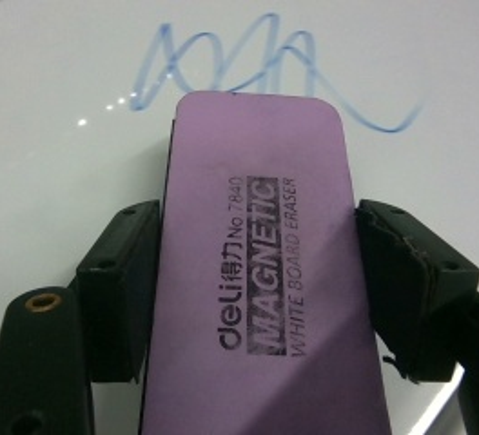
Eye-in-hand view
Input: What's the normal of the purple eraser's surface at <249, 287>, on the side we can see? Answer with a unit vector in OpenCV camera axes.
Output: [0.08, -0.47, -0.88]
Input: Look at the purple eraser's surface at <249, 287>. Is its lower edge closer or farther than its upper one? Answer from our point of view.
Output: closer
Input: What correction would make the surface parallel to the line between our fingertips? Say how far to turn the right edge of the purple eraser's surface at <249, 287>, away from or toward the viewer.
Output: turn it toward the viewer by 3 degrees
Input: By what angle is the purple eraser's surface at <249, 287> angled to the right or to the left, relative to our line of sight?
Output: right by 7 degrees
